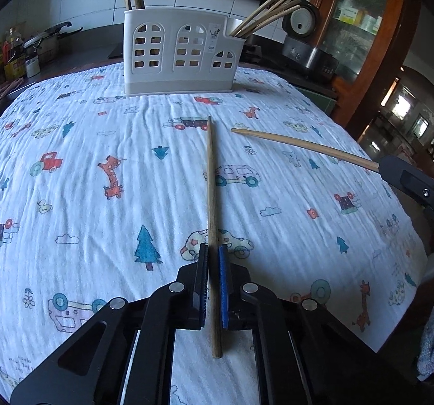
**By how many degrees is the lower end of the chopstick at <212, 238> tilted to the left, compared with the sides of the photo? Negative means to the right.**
-2

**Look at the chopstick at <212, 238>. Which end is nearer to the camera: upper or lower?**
the lower end

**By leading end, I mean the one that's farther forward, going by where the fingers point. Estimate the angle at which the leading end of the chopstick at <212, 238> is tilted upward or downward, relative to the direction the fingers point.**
40° upward

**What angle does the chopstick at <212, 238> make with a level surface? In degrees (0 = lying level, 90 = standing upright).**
1°

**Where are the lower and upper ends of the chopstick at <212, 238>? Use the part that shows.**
<216, 358> and <209, 116>

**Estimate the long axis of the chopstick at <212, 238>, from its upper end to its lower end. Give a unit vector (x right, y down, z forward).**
x=0.04, y=0.82, z=-0.57

